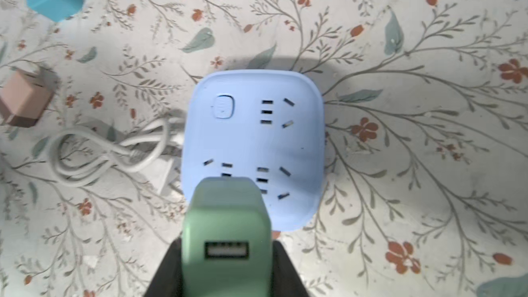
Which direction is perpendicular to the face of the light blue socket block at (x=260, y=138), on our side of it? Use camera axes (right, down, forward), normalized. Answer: x=-0.22, y=-0.04, z=-0.98
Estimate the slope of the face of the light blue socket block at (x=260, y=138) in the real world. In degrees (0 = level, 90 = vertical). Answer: 0°.
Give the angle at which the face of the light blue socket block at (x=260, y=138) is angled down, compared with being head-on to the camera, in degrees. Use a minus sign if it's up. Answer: -4
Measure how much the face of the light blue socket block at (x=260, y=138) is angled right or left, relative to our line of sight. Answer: Left by 13°.
